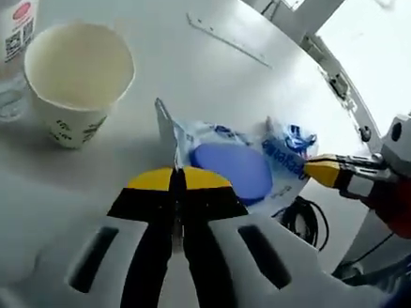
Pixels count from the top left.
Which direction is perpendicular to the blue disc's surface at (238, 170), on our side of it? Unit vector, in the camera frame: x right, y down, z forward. x=0.50, y=-0.48, z=-0.72
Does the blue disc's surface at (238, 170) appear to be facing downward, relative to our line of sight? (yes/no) no
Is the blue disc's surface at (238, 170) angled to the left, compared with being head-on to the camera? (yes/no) no
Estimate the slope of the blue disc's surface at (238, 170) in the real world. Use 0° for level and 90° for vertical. 9°
